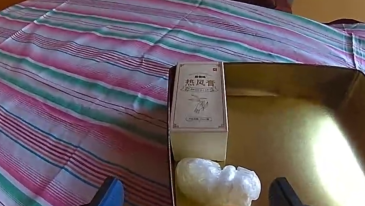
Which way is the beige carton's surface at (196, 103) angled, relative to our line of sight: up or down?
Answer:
Up.
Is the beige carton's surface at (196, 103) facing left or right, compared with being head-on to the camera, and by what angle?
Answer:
1 deg left.
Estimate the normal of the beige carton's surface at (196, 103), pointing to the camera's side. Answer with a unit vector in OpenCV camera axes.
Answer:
[-0.06, -0.67, -0.74]
